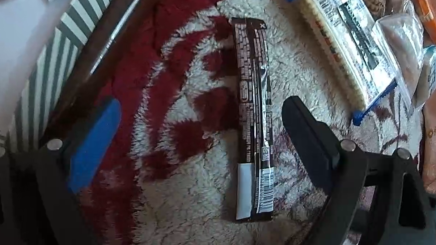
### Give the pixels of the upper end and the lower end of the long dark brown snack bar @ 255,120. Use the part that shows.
250,16 and 252,222

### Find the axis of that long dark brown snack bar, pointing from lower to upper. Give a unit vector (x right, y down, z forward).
[0.01, -1.00, 0.03]

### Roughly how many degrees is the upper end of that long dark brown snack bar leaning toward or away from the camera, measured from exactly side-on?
away from the camera by 2 deg

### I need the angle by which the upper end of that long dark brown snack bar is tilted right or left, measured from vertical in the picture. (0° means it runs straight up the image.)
left by 1 deg

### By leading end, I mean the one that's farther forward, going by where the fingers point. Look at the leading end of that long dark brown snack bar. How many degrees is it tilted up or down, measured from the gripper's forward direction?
up by 51 deg

